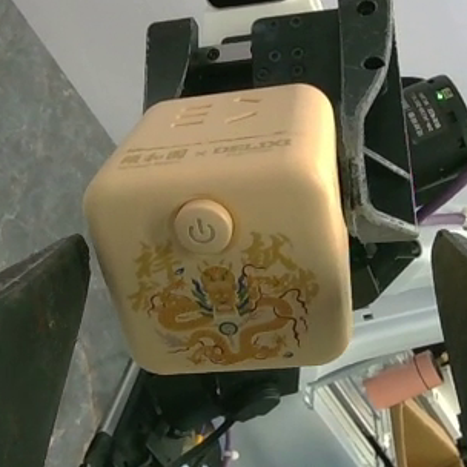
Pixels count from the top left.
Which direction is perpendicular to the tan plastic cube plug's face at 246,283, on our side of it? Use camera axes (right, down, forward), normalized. x=-0.10, y=0.50, z=-0.86
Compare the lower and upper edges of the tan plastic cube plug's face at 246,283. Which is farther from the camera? lower
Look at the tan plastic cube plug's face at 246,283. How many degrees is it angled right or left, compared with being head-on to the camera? left by 5 degrees
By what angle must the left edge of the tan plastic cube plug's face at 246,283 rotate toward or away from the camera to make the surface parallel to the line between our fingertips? turn it toward the camera by 3 degrees
